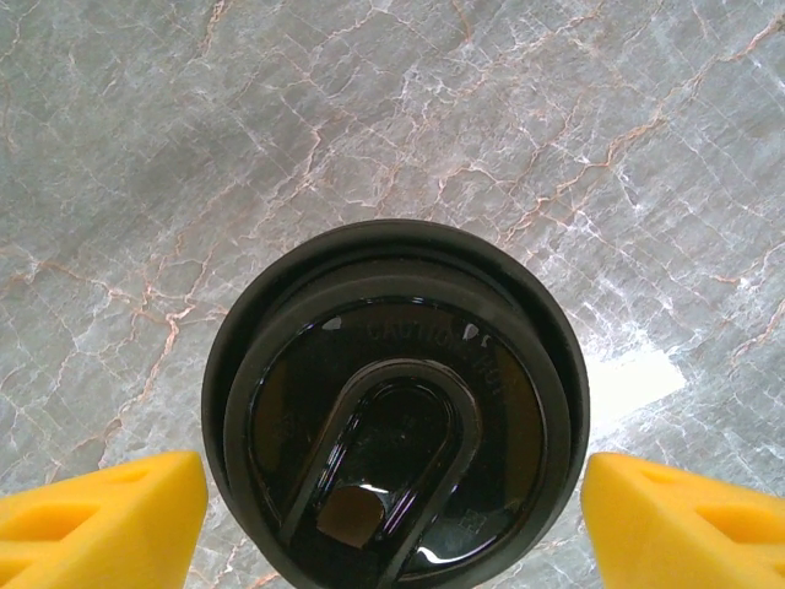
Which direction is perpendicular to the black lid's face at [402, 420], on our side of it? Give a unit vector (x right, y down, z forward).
x=0.03, y=0.22, z=-0.97
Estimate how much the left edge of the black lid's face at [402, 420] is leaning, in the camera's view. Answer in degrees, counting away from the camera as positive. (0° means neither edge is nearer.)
-3
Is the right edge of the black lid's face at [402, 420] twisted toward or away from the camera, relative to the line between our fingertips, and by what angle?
2 degrees away.
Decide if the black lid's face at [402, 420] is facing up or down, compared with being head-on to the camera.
Down.
